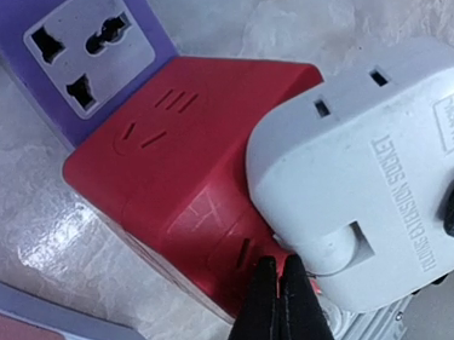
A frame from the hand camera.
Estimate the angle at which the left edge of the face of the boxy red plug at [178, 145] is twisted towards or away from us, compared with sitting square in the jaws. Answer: Away from us by 21 degrees
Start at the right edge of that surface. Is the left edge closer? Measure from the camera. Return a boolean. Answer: False
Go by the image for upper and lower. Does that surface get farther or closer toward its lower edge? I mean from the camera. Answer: Closer
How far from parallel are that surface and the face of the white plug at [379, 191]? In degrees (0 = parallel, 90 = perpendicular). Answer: 85 degrees
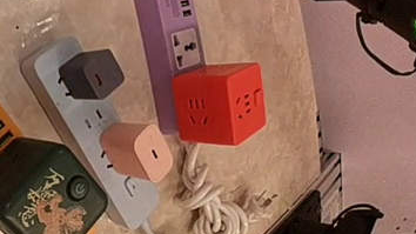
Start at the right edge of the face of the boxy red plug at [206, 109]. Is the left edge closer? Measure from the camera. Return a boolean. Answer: False
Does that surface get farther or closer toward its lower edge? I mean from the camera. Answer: Farther
